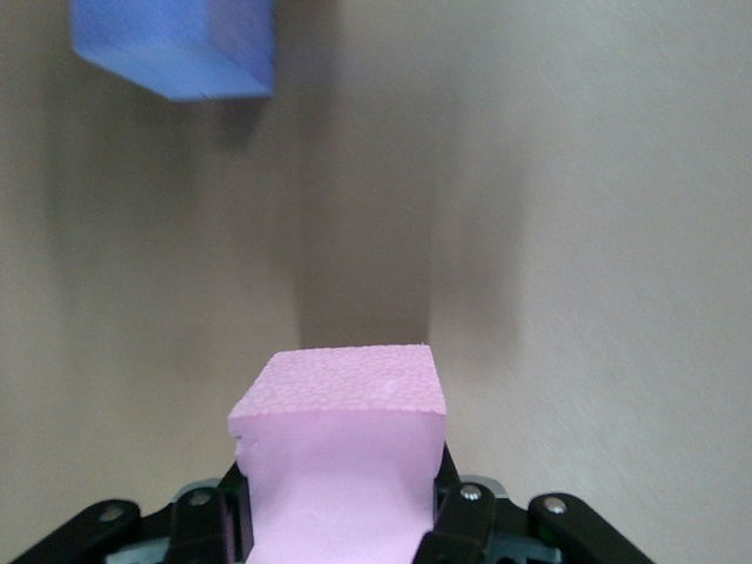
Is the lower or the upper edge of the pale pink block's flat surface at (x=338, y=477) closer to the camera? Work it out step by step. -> Normal (right, down, forward): (-0.03, 0.16, -0.99)
Result: Upper
